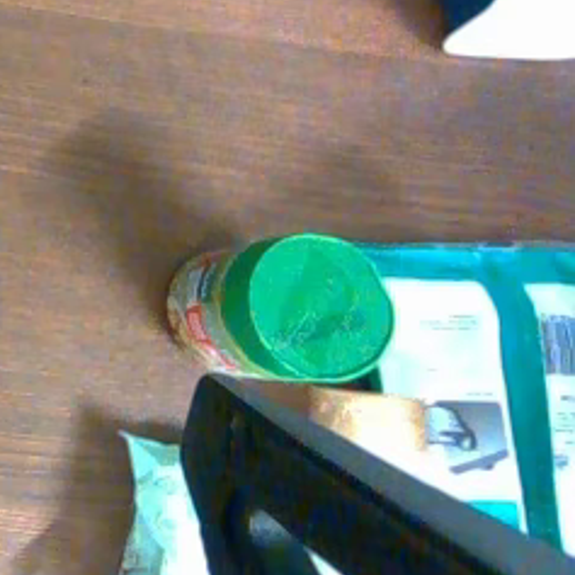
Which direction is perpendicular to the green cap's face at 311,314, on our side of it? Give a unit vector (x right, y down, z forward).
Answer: (0.48, -0.08, -0.87)
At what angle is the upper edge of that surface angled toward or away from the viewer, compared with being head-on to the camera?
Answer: away by 4°
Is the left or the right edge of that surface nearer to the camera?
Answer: left
